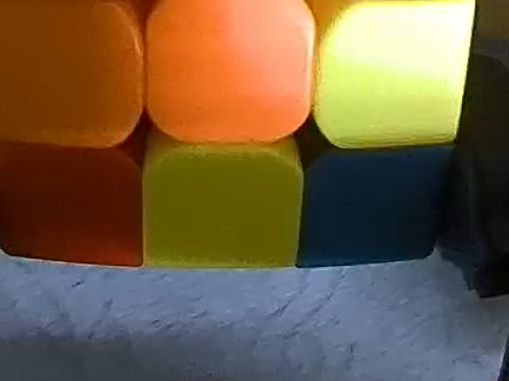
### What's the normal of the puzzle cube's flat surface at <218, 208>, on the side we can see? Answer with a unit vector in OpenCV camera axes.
[0.05, 0.53, -0.85]

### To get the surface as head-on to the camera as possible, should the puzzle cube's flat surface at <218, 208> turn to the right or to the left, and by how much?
0°

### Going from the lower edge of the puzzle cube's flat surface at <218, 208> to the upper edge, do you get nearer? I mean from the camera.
yes

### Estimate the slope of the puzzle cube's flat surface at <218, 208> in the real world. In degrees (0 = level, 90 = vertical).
3°

